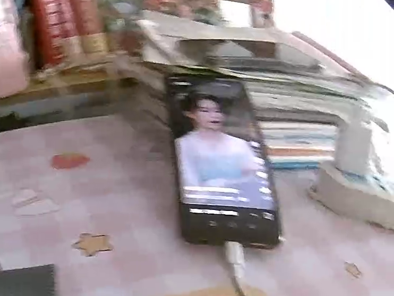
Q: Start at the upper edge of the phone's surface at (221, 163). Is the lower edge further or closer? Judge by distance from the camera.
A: closer
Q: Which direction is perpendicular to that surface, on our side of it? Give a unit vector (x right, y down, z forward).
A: (0.04, -0.64, -0.77)
